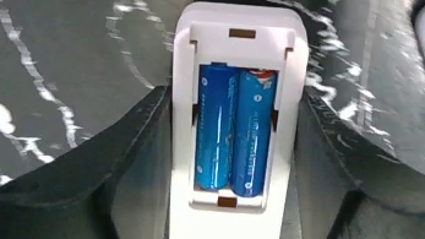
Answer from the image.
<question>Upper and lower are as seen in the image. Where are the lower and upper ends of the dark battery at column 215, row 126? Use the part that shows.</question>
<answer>column 209, row 189 and column 221, row 65</answer>
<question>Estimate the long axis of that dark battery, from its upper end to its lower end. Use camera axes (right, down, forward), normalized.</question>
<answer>[-0.08, 0.87, 0.49]</answer>
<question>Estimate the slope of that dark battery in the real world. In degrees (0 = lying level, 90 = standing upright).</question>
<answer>5 degrees.</answer>
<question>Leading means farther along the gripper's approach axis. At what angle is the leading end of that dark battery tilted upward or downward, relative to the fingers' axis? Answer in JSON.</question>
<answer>{"direction": "up", "degrees": 59}</answer>
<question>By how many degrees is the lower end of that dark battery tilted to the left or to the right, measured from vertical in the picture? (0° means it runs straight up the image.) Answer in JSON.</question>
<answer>{"direction": "left", "degrees": 6}</answer>
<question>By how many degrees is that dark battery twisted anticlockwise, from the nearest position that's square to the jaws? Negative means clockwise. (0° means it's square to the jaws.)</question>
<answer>-6</answer>
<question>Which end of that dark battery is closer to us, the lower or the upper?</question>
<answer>Upper.</answer>
